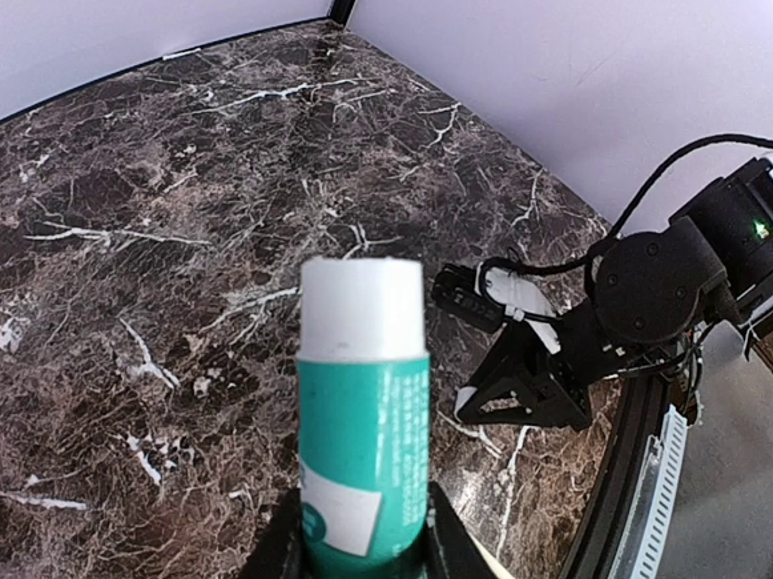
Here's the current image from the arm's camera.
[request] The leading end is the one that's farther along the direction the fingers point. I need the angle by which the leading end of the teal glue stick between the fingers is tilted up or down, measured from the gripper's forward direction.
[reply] Up by 57°
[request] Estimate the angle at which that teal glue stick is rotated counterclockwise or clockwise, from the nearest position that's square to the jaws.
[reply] Counterclockwise by 1°
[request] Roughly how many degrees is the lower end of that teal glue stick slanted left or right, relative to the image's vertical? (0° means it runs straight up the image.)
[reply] Right by 1°
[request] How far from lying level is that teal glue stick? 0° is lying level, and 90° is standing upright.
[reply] 28°
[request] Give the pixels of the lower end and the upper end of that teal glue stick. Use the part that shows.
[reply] x=365, y=578 and x=357, y=258
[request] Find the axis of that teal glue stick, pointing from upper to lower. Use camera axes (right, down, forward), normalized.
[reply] [0.03, 1.00, -0.09]
